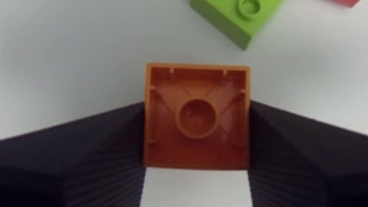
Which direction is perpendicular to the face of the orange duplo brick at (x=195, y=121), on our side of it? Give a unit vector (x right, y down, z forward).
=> [-0.06, -0.33, -0.94]
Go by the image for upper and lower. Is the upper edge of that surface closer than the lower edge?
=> no
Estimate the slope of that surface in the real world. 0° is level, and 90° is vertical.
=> 12°
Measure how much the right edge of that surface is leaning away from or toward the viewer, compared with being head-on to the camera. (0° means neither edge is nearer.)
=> 2° toward
